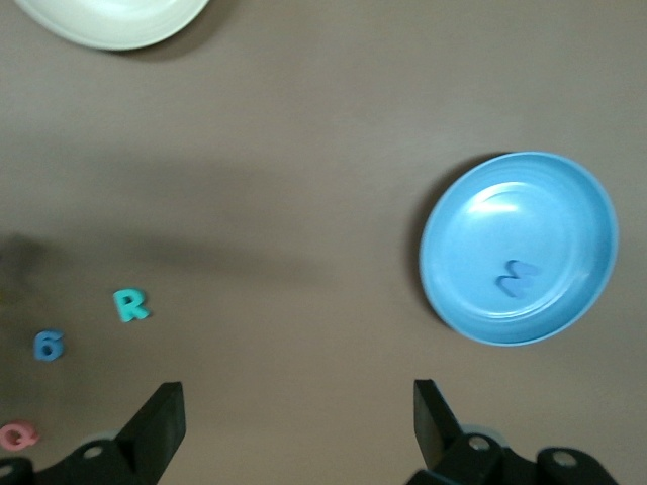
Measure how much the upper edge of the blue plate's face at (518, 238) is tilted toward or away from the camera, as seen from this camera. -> 12° toward
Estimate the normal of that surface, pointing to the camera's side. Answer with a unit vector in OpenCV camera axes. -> x=0.05, y=0.18, z=-0.98
